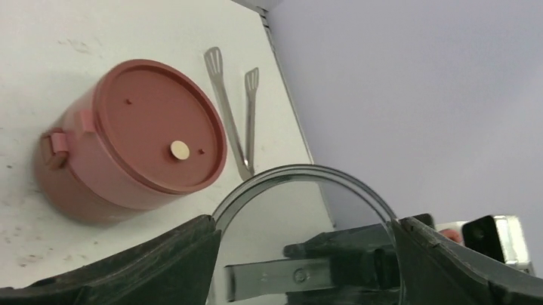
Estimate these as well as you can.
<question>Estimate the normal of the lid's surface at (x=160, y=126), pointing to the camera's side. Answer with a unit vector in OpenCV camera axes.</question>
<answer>x=0.74, y=-0.35, z=-0.57</answer>
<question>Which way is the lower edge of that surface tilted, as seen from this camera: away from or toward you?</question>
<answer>toward</answer>
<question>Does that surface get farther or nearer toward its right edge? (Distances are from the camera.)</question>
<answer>farther</answer>
